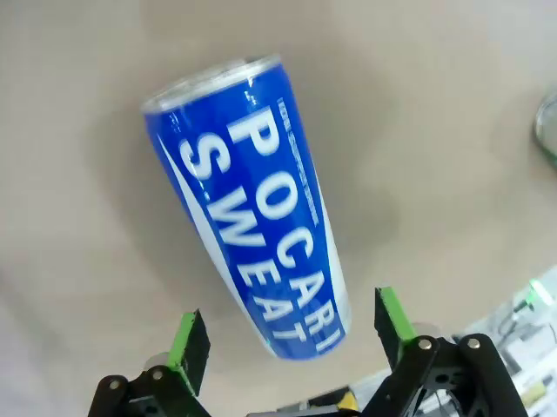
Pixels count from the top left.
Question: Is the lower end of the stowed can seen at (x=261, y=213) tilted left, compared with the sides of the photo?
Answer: no

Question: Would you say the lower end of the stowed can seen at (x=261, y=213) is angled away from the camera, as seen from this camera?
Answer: yes

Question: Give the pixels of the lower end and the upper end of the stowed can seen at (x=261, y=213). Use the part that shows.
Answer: (x=322, y=353) and (x=202, y=71)

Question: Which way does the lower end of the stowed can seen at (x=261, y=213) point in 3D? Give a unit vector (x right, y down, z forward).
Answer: [0.32, 0.82, 0.48]

